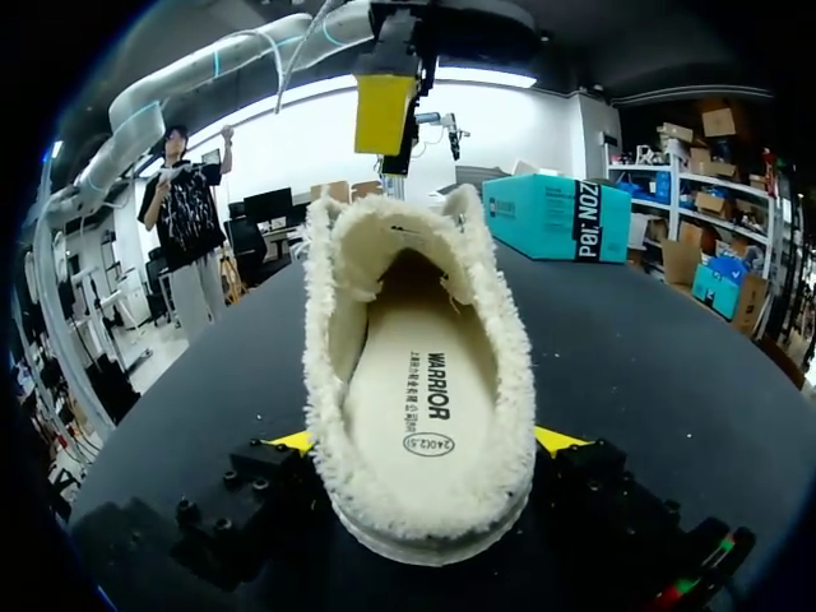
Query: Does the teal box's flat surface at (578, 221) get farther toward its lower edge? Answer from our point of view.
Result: Yes
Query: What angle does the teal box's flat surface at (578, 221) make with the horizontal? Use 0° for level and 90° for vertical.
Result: 89°
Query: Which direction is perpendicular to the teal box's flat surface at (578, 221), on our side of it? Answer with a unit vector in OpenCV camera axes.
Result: (-0.02, 0.41, -0.91)
